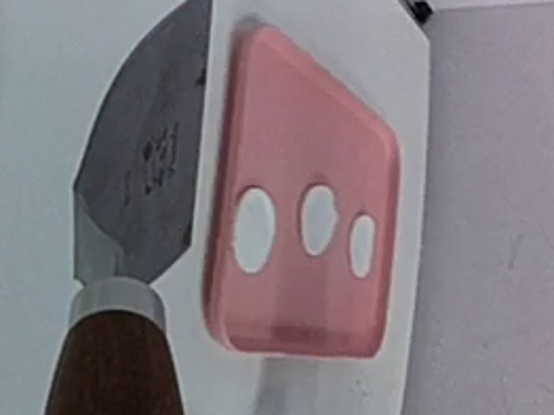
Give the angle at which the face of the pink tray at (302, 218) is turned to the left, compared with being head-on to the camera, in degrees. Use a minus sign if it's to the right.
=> -64
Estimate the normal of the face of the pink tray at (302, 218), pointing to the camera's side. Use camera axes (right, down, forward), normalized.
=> x=0.88, y=0.03, z=-0.48
